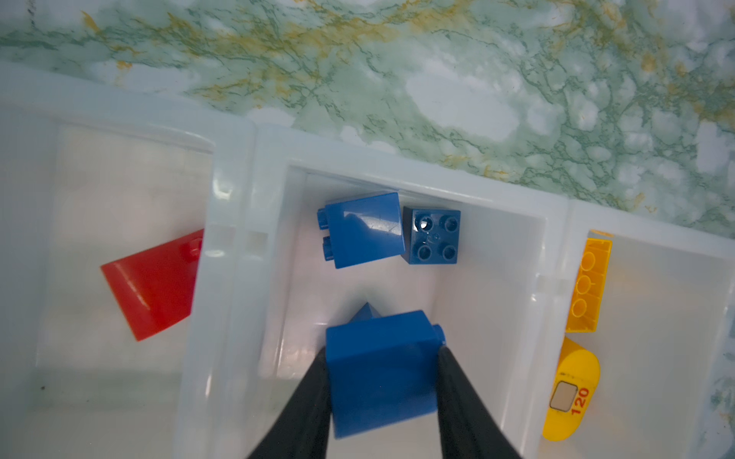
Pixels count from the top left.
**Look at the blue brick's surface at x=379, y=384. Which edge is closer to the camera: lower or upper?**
upper

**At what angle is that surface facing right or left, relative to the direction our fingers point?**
11° right

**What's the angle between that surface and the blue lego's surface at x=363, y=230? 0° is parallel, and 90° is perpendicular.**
4°

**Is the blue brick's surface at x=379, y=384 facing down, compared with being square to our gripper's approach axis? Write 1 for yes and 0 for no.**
0

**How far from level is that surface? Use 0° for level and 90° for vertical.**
4°

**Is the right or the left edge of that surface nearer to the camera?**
left

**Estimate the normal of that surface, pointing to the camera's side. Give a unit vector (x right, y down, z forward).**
[0.13, 0.22, -0.97]

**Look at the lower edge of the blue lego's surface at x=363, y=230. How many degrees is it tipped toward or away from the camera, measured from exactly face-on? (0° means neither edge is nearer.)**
9° away

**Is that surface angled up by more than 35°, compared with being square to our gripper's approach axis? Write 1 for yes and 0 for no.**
0

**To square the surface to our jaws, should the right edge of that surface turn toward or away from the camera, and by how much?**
turn it 13° toward the camera

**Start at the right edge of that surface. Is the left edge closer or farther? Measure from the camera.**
closer

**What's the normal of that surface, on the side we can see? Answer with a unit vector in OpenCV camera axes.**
[0.17, 0.15, -0.97]

